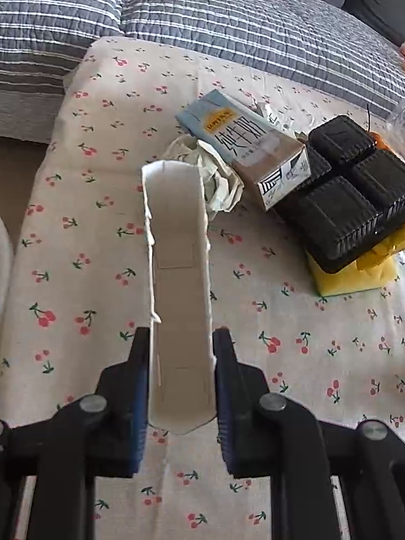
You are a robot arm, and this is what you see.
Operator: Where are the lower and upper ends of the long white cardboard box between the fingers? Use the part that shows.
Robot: column 187, row 434 and column 174, row 158
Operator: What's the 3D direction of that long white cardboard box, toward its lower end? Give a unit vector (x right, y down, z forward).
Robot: [0.07, 0.95, -0.31]
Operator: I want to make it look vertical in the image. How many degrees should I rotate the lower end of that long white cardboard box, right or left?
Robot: Turn it left by 3 degrees.
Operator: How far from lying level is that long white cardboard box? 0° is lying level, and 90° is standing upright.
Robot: 7 degrees.
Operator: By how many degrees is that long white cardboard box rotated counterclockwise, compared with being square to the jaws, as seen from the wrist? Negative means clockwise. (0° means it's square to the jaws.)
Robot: 4
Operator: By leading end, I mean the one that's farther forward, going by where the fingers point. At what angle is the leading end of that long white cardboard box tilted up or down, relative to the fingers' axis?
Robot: Up by 54 degrees.
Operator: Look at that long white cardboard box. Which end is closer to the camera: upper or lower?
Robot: Lower.
